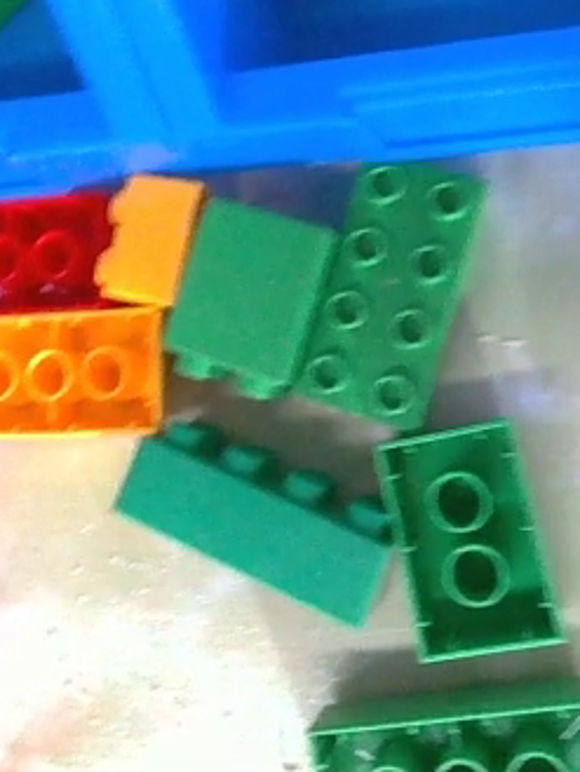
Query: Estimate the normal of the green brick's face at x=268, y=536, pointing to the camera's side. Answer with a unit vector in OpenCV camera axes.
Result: x=-0.24, y=-0.04, z=-0.97
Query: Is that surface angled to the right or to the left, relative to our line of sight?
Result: To the left
